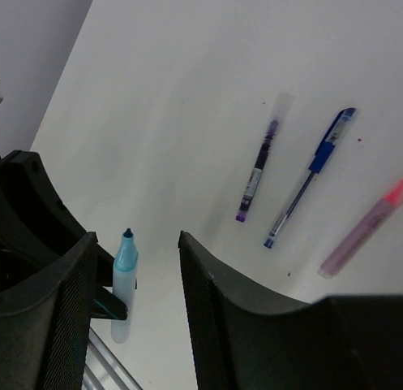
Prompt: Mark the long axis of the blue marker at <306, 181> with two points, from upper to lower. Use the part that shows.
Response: <351, 107> and <266, 247>

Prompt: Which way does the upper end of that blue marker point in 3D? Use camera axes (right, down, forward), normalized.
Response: [0.47, -0.88, -0.10]

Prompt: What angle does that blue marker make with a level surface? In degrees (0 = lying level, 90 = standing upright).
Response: 2 degrees

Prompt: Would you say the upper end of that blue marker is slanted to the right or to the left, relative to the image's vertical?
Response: right

